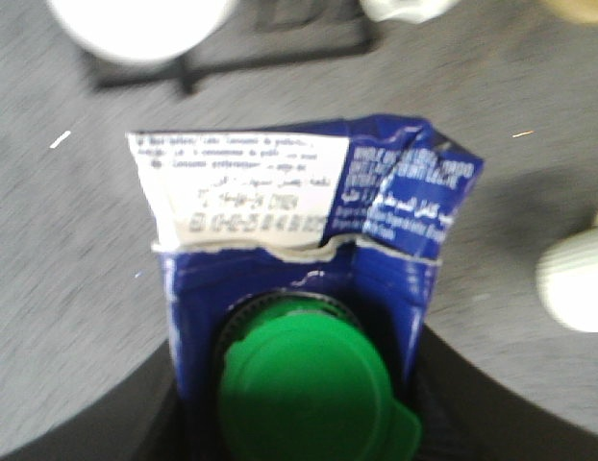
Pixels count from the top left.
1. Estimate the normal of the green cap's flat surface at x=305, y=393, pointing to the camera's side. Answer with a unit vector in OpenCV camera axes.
(0.02, 0.03, -1.00)
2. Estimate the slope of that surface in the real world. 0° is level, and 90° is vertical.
21 degrees
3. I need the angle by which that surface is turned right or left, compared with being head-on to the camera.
2 degrees right
